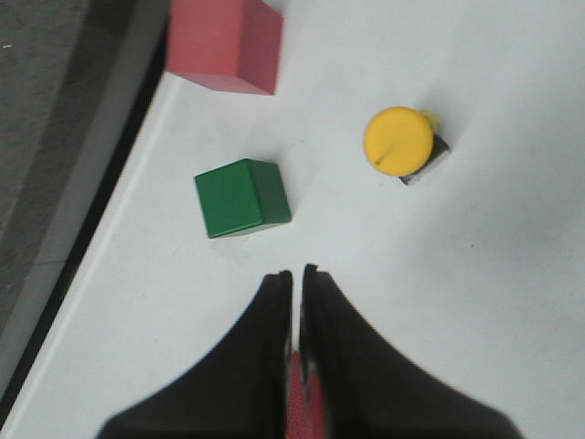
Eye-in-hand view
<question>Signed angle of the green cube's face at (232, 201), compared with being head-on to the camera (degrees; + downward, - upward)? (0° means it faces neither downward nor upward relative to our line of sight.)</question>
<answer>1</answer>
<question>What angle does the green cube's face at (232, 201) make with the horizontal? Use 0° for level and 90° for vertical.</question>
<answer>1 degree</answer>
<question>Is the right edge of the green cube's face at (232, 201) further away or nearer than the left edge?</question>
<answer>nearer</answer>
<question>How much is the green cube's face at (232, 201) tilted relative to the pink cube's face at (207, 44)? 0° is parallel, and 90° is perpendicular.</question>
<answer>1 degree</answer>
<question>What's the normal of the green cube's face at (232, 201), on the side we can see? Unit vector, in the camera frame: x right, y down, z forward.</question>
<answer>(-0.44, 0.05, -0.90)</answer>
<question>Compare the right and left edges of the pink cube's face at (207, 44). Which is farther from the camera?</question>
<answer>left</answer>
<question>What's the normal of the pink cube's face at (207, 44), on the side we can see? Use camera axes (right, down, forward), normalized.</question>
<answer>(-0.45, 0.06, -0.89)</answer>
